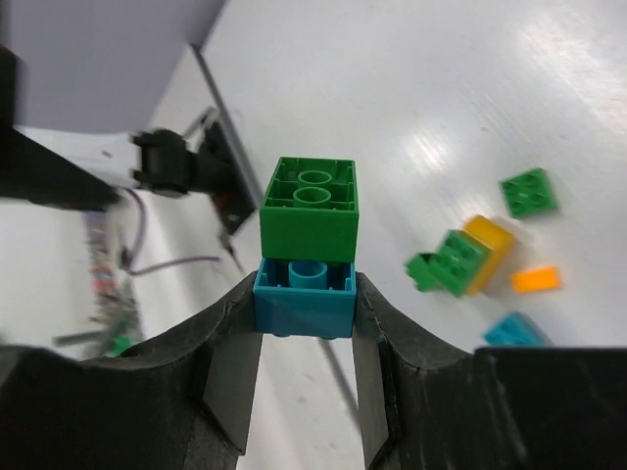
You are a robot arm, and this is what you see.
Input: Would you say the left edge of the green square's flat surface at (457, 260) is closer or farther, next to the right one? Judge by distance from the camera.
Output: farther
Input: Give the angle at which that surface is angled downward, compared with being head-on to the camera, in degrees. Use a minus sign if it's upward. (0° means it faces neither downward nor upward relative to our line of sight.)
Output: 5
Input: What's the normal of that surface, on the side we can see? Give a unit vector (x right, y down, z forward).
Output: (-0.66, 0.03, -0.75)
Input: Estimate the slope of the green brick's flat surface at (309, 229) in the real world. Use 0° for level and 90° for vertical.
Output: 51°
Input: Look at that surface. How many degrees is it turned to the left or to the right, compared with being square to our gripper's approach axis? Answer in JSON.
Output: {"direction": "left", "degrees": 1}
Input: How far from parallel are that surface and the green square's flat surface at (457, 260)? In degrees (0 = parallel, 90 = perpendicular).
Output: 46°
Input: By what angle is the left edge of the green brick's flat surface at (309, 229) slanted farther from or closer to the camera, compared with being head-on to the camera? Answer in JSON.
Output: {"direction": "farther", "degrees": 4}
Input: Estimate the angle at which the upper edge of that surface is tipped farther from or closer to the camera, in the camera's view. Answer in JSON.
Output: {"direction": "closer", "degrees": 29}
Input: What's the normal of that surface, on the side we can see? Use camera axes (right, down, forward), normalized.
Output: (-0.05, 0.49, -0.87)
